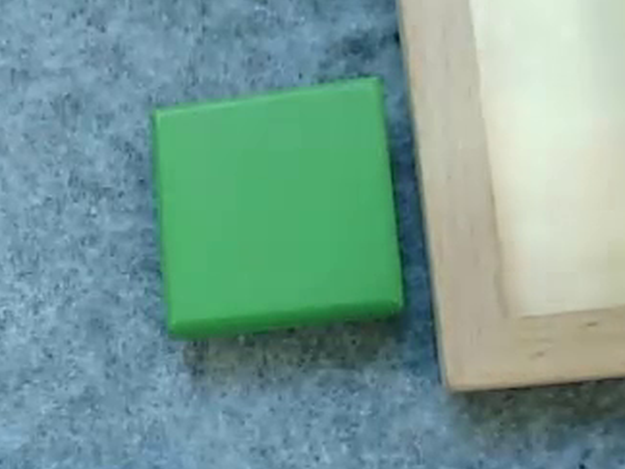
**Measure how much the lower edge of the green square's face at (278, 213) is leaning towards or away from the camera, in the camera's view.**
17° towards the camera

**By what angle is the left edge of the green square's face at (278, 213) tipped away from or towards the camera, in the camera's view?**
4° away from the camera

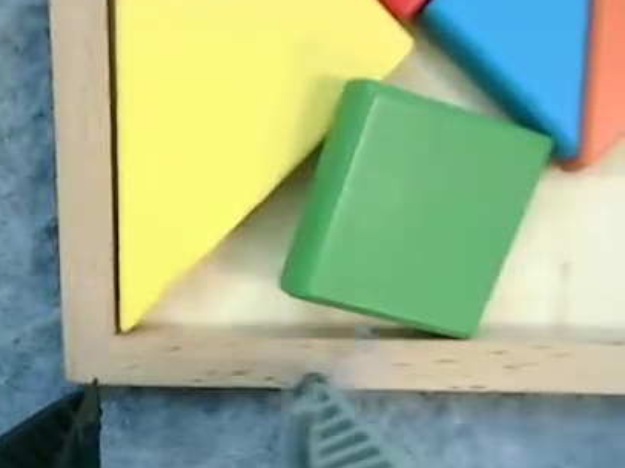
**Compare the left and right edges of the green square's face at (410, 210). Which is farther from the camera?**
the right edge

